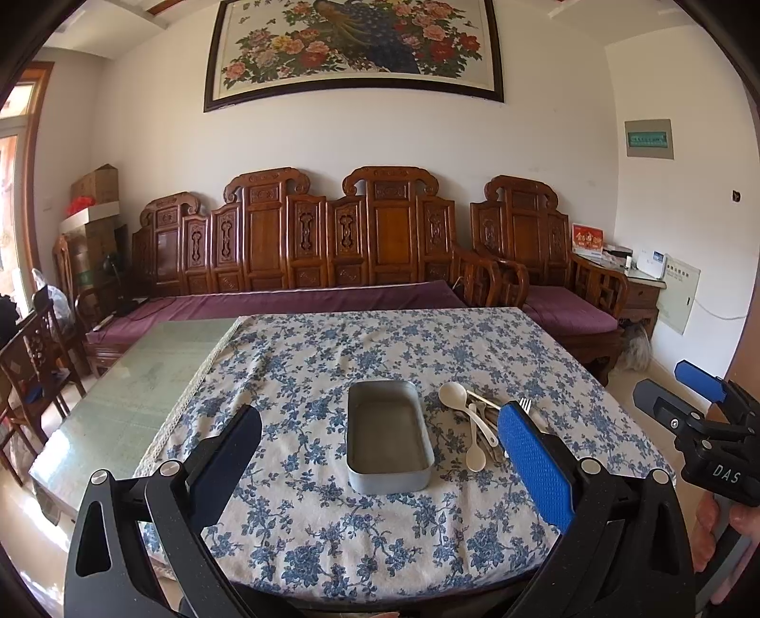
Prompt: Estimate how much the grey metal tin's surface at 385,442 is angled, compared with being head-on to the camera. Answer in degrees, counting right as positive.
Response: 1

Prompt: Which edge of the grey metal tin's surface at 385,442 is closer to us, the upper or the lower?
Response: lower

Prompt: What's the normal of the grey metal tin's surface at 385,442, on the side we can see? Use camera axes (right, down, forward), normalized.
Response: (0.00, -0.92, -0.40)

